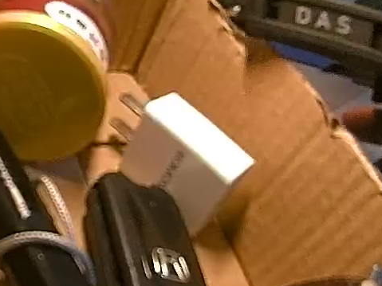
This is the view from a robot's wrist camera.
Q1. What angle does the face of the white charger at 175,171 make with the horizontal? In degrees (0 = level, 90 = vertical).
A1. 85 degrees.

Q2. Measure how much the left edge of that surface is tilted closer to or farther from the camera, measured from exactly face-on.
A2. Farther from the camera by 25 degrees.

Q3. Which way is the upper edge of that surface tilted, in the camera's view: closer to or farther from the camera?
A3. Closer to the camera.

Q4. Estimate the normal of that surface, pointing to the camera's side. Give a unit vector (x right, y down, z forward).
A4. [-0.37, 0.24, -0.90]

